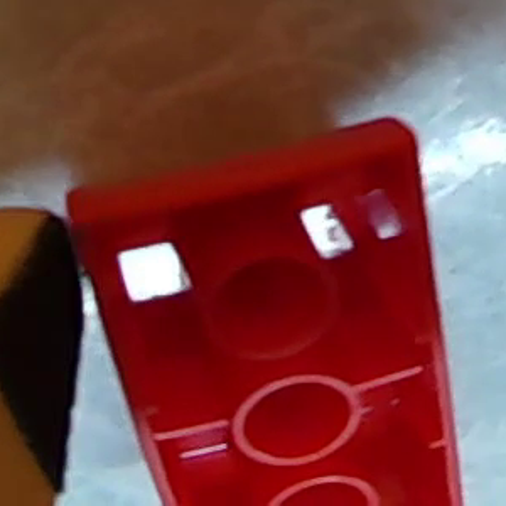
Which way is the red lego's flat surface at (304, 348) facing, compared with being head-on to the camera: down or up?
down

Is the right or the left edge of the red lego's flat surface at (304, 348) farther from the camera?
right

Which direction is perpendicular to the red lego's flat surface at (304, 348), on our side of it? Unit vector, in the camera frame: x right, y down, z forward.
[0.23, 0.47, -0.85]

